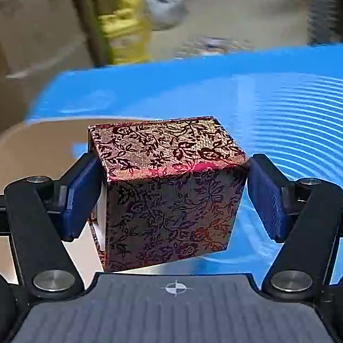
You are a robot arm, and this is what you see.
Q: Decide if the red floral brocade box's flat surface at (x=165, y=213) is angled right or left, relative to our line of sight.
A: right
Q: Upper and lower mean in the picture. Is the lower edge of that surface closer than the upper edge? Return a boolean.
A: false
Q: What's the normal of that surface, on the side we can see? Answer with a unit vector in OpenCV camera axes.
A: x=0.28, y=0.59, z=-0.76
